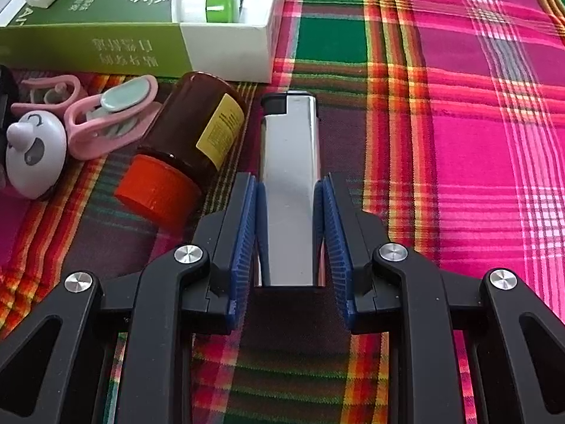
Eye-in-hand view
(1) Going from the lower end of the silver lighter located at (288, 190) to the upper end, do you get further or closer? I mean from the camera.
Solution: Further.
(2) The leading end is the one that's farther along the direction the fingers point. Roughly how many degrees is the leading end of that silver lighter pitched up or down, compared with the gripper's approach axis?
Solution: 39 deg up.
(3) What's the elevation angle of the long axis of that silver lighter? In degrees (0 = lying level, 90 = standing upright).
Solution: 4 deg.
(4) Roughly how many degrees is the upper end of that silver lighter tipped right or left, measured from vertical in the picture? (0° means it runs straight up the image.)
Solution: 2 deg right.
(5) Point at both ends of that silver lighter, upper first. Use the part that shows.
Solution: (292, 91) and (284, 288)
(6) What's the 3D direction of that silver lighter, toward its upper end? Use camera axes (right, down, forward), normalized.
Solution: x=0.05, y=-0.96, z=0.29
